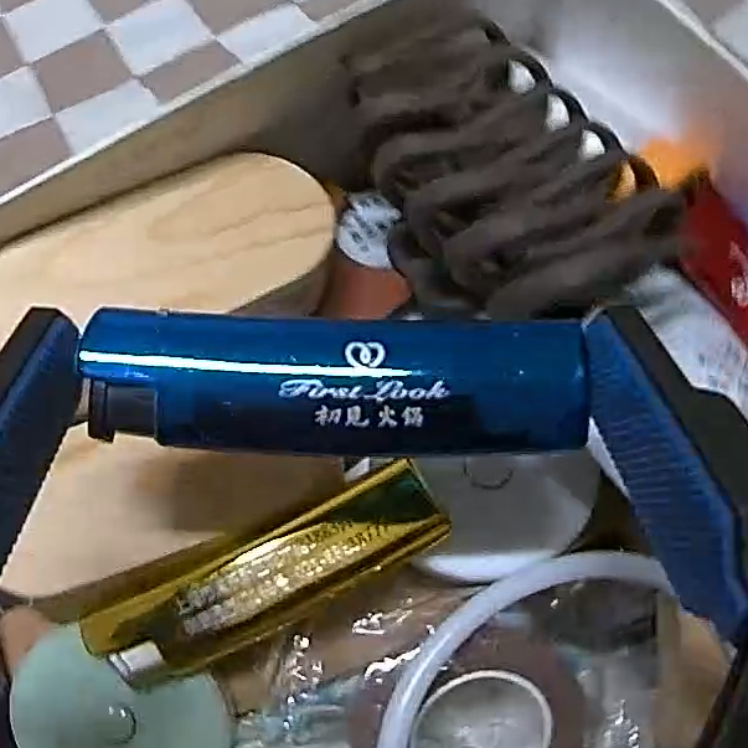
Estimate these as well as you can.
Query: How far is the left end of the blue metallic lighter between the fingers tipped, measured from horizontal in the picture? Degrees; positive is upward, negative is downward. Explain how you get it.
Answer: Ends: left (x=75, y=373); right (x=587, y=387)
Result: 2
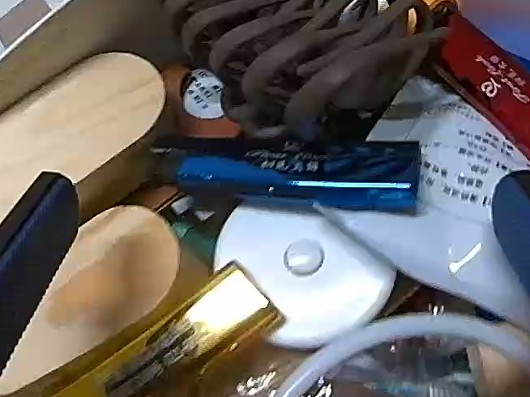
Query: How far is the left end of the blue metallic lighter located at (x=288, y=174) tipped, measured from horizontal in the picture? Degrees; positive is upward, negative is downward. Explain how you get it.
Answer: Ends: left (x=155, y=162); right (x=421, y=179)
Result: 4
